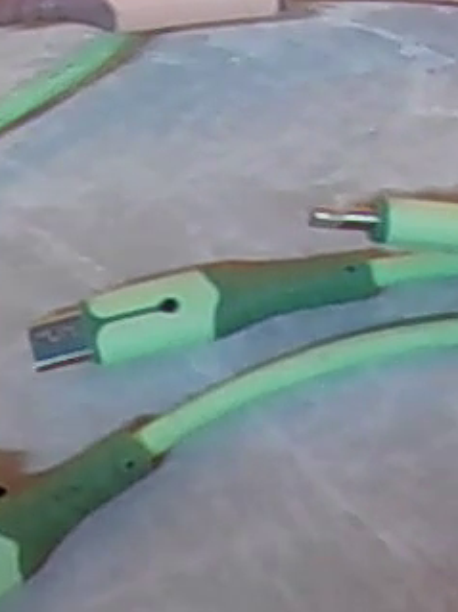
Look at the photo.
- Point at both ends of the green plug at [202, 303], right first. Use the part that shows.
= [374, 265] and [31, 351]
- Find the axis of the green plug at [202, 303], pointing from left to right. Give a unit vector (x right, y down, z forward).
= [0.97, -0.25, 0.06]
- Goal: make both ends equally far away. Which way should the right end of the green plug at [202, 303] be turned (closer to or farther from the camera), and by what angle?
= Turn it closer to the camera by 3 deg
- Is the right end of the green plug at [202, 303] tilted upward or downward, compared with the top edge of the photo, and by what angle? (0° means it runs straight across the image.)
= Upward by 14 deg
